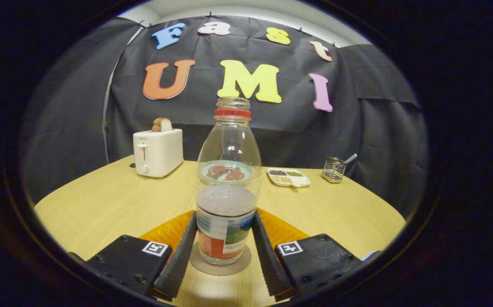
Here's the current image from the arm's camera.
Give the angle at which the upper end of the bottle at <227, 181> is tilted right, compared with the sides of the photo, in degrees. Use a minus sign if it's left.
6
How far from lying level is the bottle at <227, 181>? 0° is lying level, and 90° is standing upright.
76°
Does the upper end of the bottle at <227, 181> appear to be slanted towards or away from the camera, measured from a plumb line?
away
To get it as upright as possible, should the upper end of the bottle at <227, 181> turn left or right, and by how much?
turn it right by 1°
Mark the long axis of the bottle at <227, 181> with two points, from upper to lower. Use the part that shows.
<235, 97> and <217, 264>
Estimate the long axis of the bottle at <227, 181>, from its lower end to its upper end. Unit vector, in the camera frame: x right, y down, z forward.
x=0.09, y=-1.00, z=0.01
